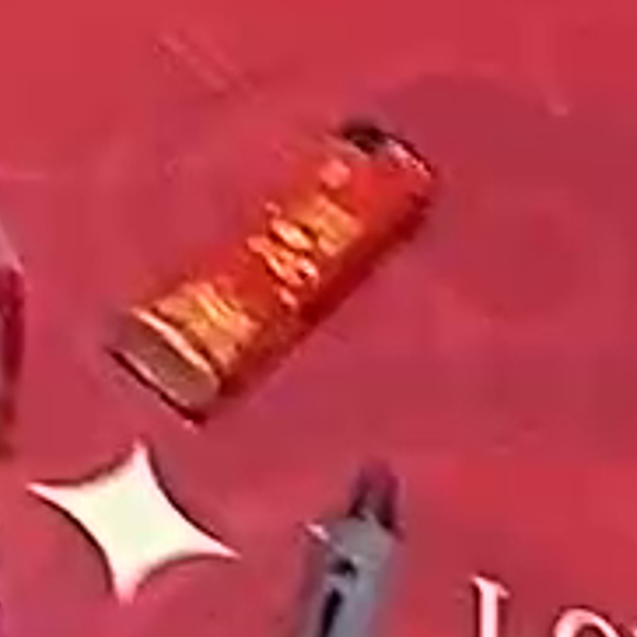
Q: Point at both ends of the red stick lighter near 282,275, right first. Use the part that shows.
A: 418,148 and 142,400
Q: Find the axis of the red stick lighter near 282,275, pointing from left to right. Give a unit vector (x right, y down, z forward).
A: (0.48, -0.43, 0.76)
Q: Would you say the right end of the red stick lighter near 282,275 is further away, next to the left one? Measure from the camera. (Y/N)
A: Y
